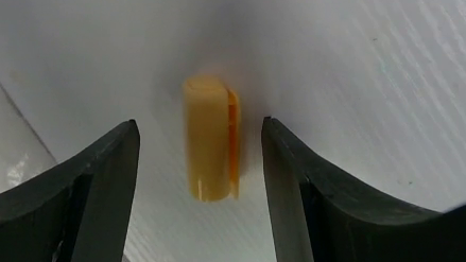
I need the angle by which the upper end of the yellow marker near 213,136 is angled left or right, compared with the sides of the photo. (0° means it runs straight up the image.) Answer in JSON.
{"direction": "left", "degrees": 1}

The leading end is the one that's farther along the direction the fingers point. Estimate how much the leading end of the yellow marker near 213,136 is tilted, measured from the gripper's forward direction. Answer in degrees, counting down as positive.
-52

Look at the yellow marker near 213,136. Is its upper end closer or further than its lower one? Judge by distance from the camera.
closer

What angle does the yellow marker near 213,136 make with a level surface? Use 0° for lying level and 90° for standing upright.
4°

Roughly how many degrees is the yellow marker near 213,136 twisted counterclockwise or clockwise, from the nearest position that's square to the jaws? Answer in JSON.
{"direction": "none", "degrees": 0}

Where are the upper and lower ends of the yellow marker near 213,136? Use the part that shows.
212,75 and 214,200

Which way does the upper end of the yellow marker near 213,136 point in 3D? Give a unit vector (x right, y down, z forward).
x=-0.01, y=-0.94, z=-0.34

